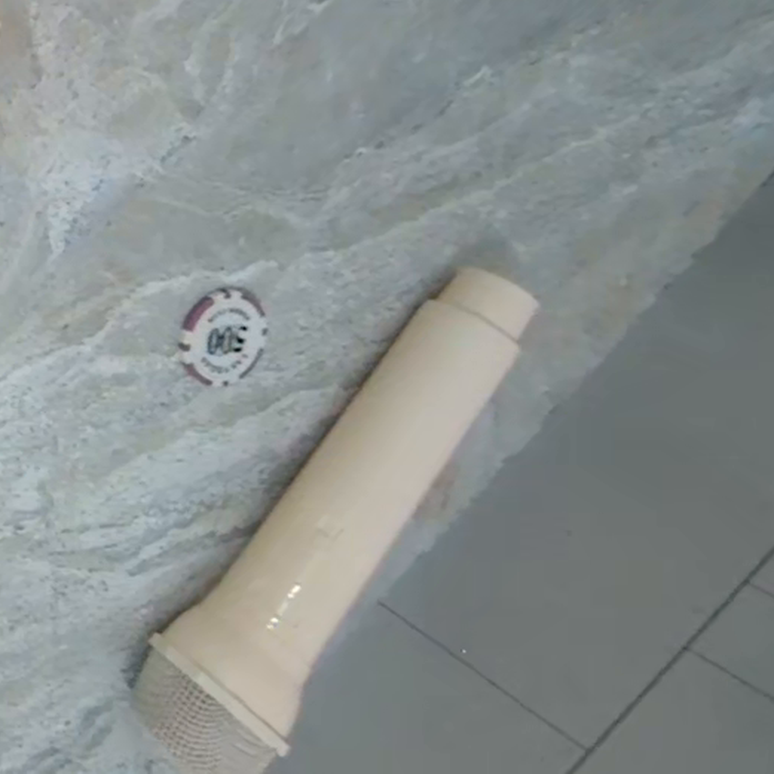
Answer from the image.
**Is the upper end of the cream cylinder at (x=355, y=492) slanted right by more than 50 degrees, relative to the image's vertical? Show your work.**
Ends: upper (x=502, y=279); lower (x=212, y=699)
Result: nope

